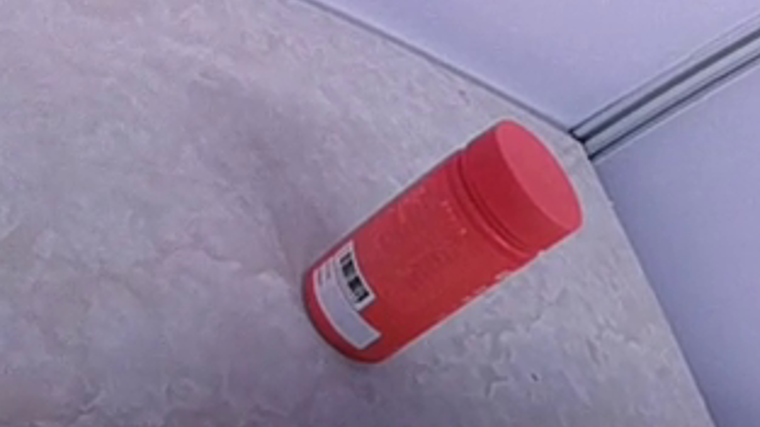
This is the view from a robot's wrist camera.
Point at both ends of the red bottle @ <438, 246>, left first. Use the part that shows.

<321, 334> and <559, 163>

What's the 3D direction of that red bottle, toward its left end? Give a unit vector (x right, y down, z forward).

(-0.69, 0.56, 0.45)

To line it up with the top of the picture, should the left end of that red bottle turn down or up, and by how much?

turn it 36° up

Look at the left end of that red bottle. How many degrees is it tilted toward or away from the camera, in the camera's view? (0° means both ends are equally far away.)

26° away from the camera

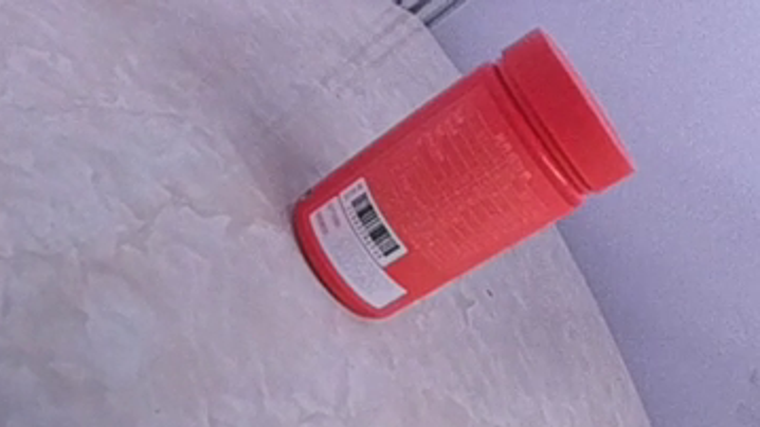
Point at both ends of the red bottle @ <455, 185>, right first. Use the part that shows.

<591, 93> and <320, 278>

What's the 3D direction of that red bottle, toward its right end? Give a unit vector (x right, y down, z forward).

(0.76, -0.55, -0.35)

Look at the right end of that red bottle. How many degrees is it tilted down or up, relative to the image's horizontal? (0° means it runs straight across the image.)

34° up

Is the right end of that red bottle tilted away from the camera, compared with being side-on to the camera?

no

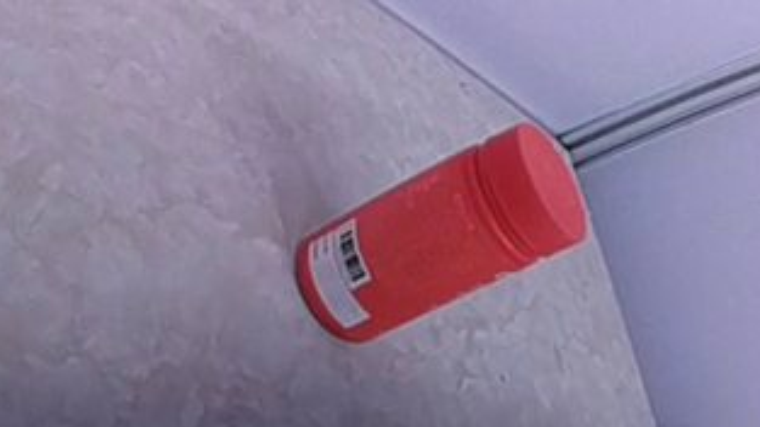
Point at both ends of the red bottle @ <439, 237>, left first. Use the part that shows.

<309, 307> and <572, 172>

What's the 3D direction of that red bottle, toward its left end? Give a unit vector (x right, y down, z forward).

(-0.78, 0.45, 0.43)

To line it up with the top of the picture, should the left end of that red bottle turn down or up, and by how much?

turn it 27° up

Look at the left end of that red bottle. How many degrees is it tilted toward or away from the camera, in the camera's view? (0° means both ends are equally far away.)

24° away from the camera

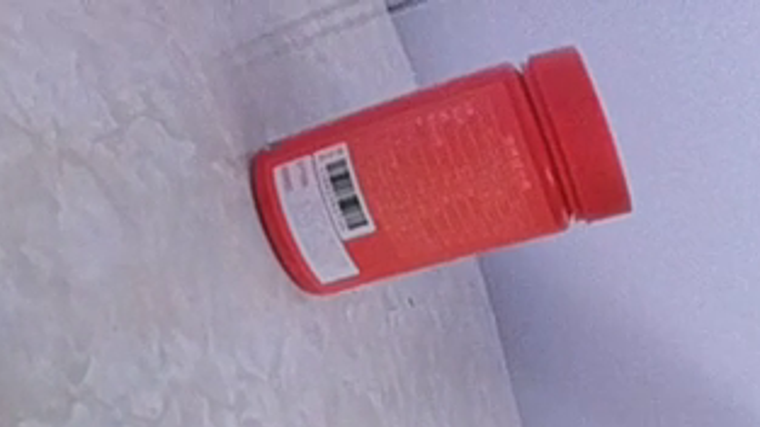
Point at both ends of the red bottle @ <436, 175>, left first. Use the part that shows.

<268, 236> and <606, 121>

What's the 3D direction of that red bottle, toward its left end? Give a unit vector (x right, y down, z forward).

(-0.92, 0.35, 0.20)

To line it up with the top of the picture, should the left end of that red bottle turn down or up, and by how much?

turn it 19° up

